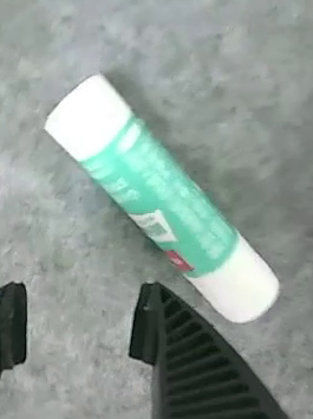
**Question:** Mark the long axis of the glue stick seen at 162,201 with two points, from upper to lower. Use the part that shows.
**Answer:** 68,93 and 261,315

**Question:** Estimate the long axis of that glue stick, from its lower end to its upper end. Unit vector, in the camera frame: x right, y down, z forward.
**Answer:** [-0.61, -0.71, -0.36]

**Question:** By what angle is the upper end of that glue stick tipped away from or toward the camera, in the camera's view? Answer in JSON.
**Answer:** {"direction": "toward", "degrees": 22}

